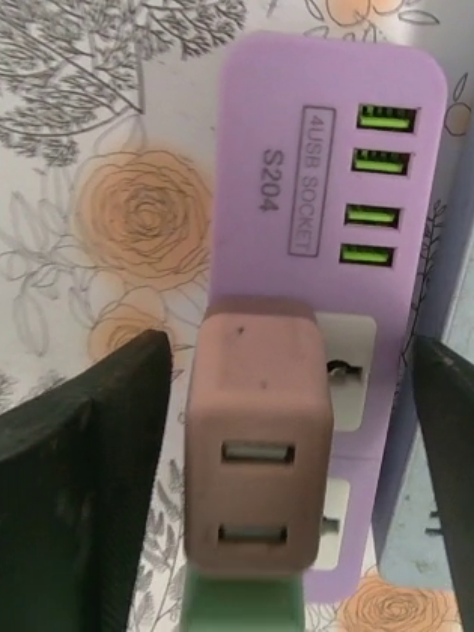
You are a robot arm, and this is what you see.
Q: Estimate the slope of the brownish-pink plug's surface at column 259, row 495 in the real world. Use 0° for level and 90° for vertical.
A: 1 degree.
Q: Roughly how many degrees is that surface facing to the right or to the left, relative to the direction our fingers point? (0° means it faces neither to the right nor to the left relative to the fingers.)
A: 3 degrees right.
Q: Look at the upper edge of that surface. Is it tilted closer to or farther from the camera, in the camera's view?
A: Closer.
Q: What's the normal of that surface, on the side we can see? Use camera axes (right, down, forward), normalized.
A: x=-0.04, y=0.42, z=-0.91
